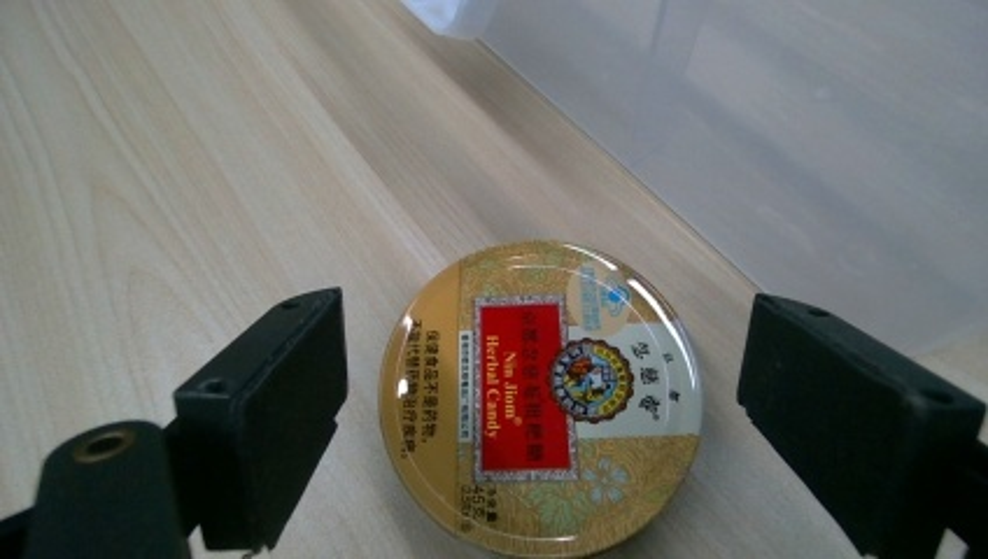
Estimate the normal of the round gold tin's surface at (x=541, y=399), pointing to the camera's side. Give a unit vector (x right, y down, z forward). (-0.07, -0.42, -0.90)
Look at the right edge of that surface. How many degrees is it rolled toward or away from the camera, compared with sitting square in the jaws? Toward the camera by 5°.
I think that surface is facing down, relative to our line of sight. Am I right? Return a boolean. False
